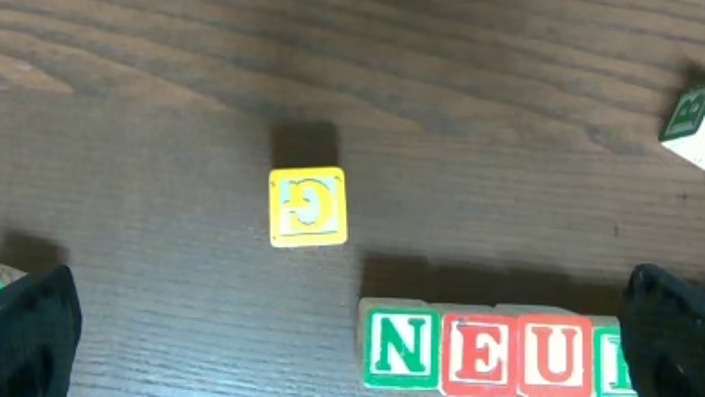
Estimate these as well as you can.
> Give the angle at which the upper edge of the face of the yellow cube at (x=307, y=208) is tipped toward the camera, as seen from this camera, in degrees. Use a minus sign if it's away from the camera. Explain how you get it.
Normal (right, down, forward): x=0.12, y=-0.03, z=-0.99
Result: -1
